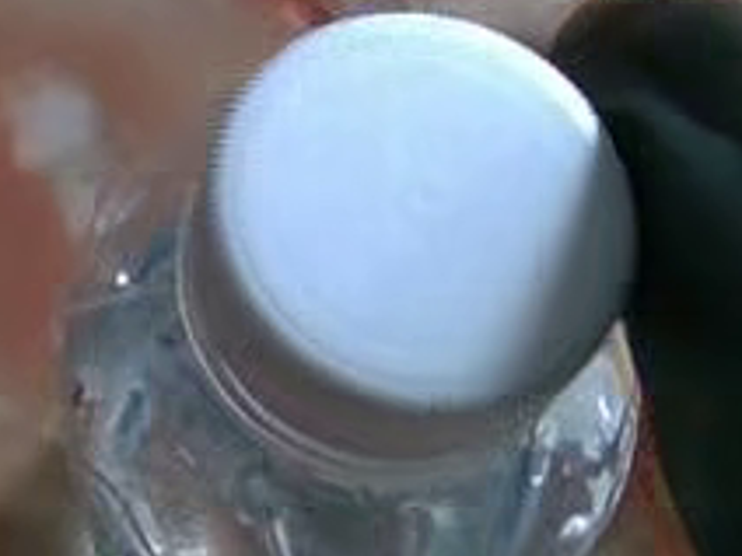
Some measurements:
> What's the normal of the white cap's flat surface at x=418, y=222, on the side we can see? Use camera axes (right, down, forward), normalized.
x=0.14, y=-0.26, z=-0.95
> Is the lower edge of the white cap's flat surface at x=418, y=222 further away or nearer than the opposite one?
Nearer.
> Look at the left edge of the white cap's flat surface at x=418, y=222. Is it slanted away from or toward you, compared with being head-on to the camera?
Toward me.
